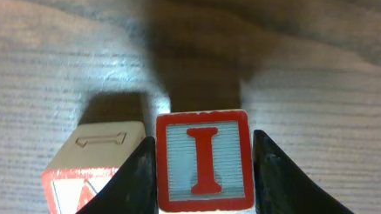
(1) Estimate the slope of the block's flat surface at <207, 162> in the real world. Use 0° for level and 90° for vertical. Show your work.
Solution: Normal (right, down, forward): [-0.03, -0.12, -0.99]
Up: [-0.02, 0.44, -0.90]
Result: 33 degrees
